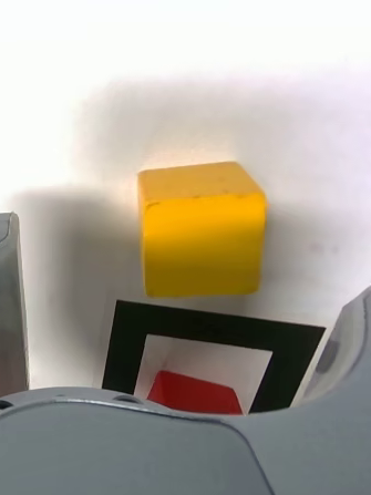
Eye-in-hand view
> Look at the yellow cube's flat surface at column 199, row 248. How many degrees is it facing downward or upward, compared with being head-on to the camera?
25° down
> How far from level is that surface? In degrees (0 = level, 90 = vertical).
1°
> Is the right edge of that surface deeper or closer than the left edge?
deeper
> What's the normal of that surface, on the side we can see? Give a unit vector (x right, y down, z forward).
x=0.12, y=0.42, z=-0.90
